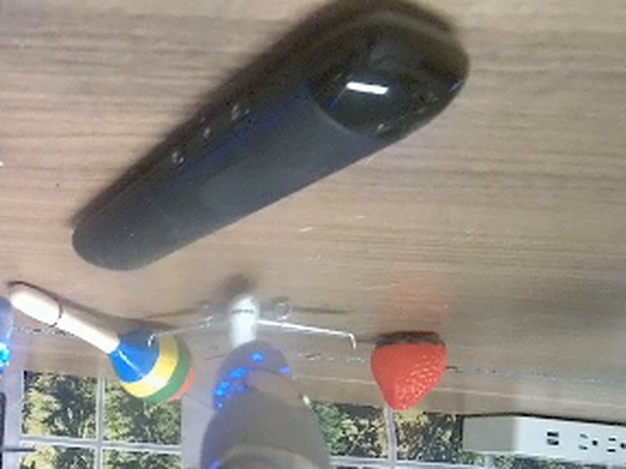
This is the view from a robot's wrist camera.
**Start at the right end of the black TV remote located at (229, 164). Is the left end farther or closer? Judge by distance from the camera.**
farther

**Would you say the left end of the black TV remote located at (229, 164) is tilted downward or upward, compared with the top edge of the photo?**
down

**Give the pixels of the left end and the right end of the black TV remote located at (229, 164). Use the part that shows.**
(78, 256) and (457, 25)

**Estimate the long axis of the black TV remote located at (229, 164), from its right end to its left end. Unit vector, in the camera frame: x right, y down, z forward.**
[-0.79, 0.25, 0.55]

